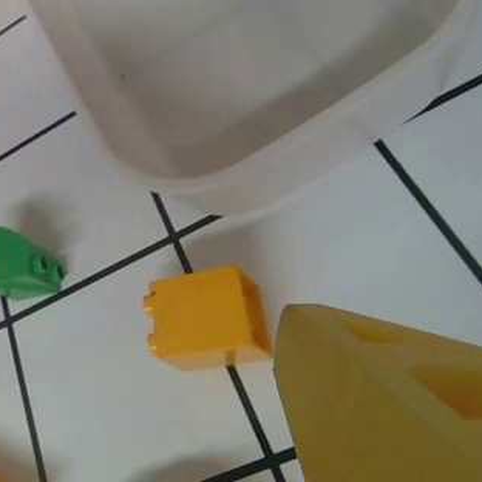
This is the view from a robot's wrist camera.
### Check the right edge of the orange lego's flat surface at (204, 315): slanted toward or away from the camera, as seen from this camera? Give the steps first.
Normal (right, down, forward): x=-0.26, y=-0.26, z=-0.93
Result: toward

